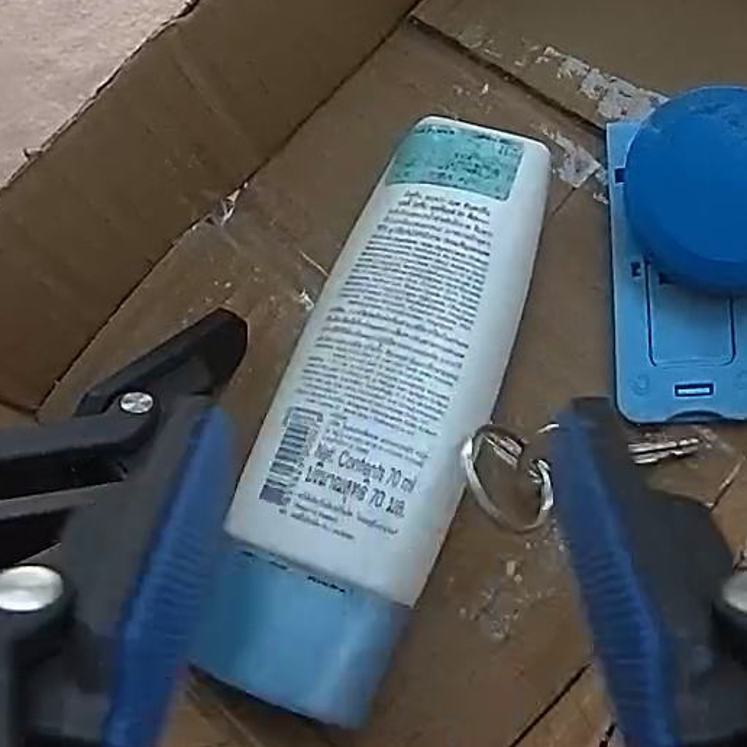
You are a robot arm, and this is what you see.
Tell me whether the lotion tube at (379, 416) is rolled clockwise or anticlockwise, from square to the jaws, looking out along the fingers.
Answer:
Clockwise
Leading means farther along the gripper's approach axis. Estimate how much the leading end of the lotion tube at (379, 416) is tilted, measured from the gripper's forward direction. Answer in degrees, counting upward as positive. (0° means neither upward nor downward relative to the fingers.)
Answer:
47
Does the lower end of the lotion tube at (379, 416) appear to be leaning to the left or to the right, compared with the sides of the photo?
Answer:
Left
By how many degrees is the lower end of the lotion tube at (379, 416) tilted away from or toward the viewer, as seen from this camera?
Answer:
14 degrees toward
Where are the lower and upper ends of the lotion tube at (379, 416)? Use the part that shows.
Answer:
(270, 706) and (484, 121)
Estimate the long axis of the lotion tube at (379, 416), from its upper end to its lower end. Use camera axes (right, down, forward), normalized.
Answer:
x=-0.33, y=0.91, z=-0.26
